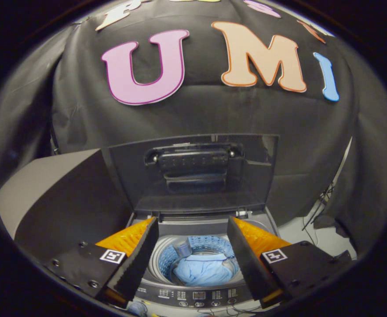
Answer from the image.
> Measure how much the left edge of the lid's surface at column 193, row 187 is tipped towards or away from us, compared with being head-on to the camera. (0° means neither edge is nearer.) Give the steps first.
Normal (right, down, forward): [-0.02, 0.40, -0.92]
Result: away from us by 1°
